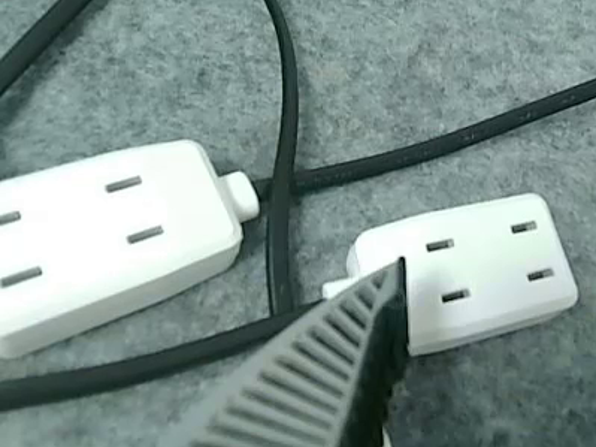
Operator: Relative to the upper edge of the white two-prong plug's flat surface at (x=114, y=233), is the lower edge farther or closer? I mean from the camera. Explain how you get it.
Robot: Normal (right, down, forward): x=0.22, y=-0.36, z=-0.91
Result: closer
